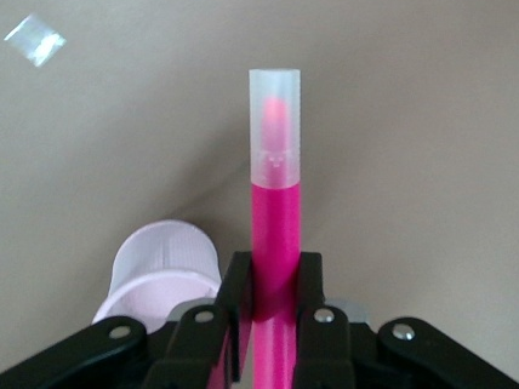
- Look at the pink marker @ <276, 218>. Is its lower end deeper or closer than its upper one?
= Deeper
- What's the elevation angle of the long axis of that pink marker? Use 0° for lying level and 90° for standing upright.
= 1 degree
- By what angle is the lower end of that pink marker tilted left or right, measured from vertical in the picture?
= 0 degrees
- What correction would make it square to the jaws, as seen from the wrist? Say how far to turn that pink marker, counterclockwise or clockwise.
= Turn it 2 degrees counterclockwise
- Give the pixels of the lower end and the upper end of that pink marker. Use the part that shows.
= <276, 388> and <276, 70>
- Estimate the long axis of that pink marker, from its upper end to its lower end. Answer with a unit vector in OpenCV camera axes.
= x=0.01, y=0.96, z=0.29
